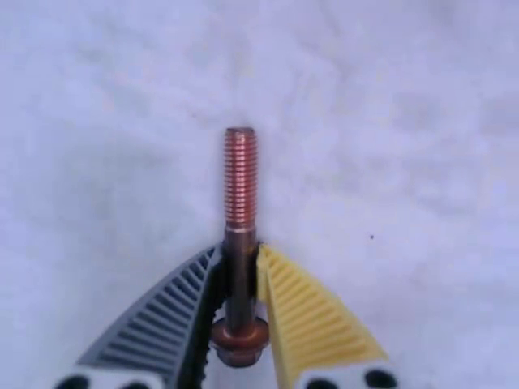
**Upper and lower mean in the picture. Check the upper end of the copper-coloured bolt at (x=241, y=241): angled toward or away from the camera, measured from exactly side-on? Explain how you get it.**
Ends: upper (x=240, y=127); lower (x=241, y=366)
Axis, lower to upper (right, down, forward): x=0.01, y=-0.98, z=-0.19
Result: toward

